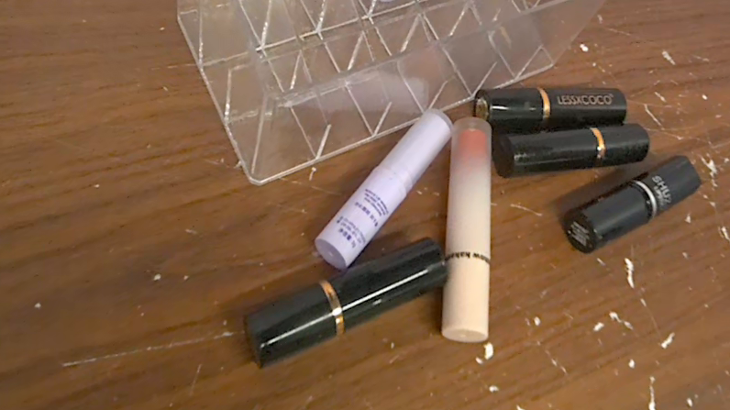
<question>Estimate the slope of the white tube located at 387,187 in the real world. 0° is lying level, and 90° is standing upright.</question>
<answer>2 degrees</answer>
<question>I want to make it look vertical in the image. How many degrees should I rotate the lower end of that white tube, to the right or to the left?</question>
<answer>Turn it to the right by 39 degrees</answer>
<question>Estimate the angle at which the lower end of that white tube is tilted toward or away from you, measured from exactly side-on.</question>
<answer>Toward me by 32 degrees</answer>
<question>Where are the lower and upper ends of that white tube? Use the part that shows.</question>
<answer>326,261 and 444,114</answer>
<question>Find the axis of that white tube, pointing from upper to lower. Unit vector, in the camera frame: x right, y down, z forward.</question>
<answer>x=-0.58, y=0.66, z=-0.48</answer>
